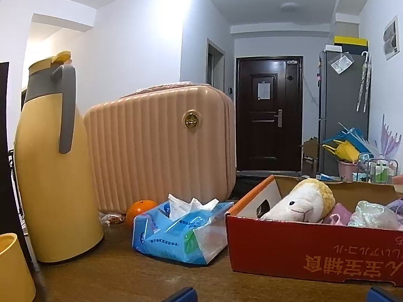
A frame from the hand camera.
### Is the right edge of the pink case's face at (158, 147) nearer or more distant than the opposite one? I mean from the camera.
Nearer.

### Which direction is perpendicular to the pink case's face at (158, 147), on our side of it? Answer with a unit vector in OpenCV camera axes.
(-0.30, 0.11, -0.95)

